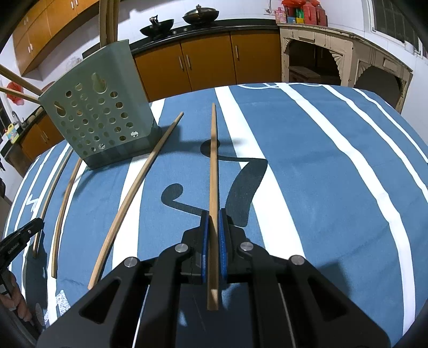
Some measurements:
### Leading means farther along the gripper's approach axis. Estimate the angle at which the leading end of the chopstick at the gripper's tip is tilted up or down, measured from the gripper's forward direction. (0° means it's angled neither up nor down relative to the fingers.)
up by 35°

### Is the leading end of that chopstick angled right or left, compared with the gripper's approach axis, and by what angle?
0°

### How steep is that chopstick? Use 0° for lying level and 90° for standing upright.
1°

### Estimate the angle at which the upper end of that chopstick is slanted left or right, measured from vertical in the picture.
0°

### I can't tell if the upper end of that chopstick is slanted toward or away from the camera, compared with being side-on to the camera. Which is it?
away from the camera

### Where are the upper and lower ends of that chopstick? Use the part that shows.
214,103 and 213,310

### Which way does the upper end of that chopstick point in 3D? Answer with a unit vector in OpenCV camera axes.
[0.00, -0.76, 0.65]

